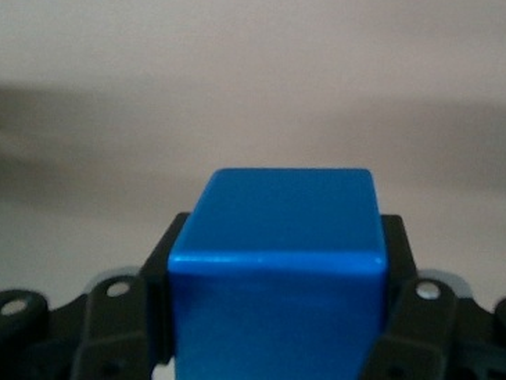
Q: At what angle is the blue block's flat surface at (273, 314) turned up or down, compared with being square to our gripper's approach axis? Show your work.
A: Normal (right, down, forward): [-0.16, 0.48, -0.86]
Fingers: [0.12, -0.36, 0.92]
Result: Down by 7°.
